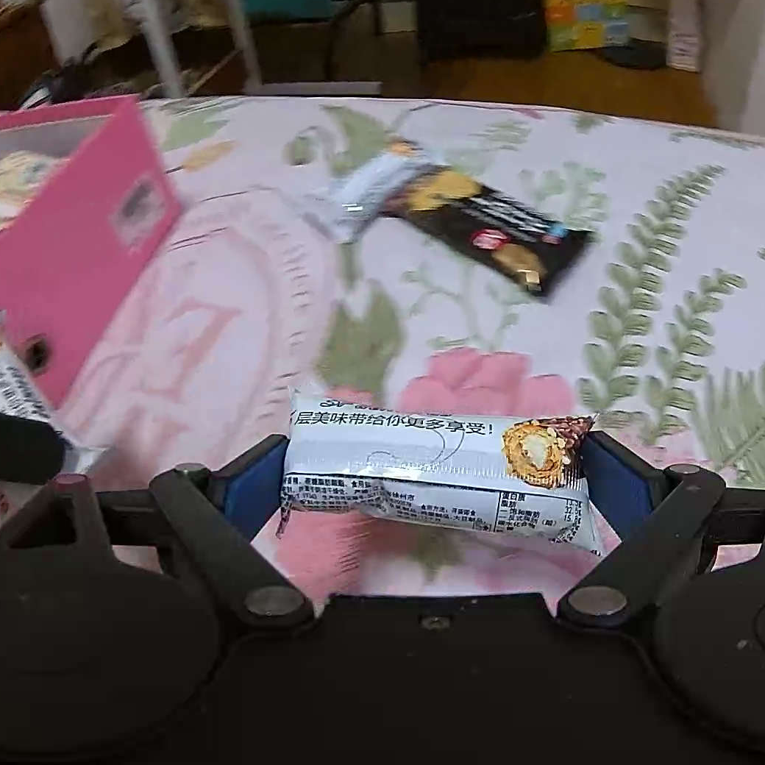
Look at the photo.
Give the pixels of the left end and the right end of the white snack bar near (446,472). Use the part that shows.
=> (281,450) and (611,486)
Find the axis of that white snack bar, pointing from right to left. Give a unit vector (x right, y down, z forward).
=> [-0.99, -0.11, 0.13]
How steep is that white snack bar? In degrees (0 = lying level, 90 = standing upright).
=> 6 degrees
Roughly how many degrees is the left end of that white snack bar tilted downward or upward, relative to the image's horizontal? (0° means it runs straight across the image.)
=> up by 6 degrees
